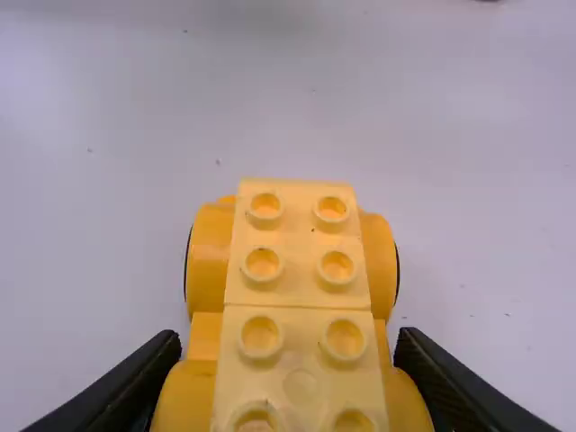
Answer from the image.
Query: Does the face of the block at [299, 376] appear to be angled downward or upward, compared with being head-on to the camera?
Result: up
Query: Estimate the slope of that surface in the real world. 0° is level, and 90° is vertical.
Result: 2 degrees
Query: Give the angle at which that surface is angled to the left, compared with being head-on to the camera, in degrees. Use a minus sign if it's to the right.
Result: -7
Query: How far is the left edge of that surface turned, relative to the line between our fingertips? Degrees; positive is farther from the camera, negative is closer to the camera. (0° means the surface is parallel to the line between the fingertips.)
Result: -6
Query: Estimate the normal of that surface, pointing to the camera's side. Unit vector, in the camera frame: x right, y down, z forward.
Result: (0.09, -0.62, -0.78)
